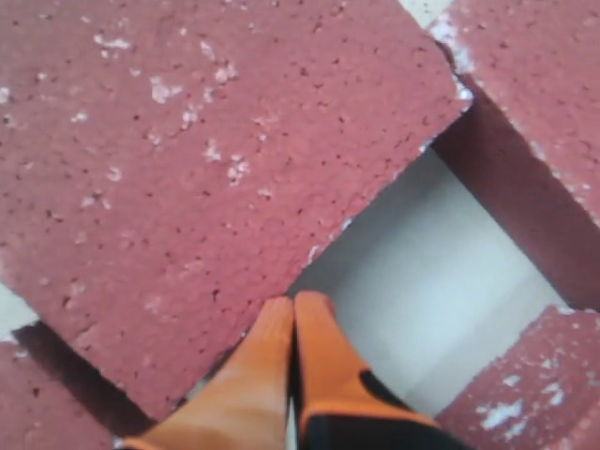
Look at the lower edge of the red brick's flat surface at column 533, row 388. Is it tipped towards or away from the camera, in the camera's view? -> towards
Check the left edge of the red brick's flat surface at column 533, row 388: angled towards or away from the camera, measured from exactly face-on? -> away
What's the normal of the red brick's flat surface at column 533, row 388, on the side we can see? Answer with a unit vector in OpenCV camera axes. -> x=-0.64, y=-0.76, z=-0.14
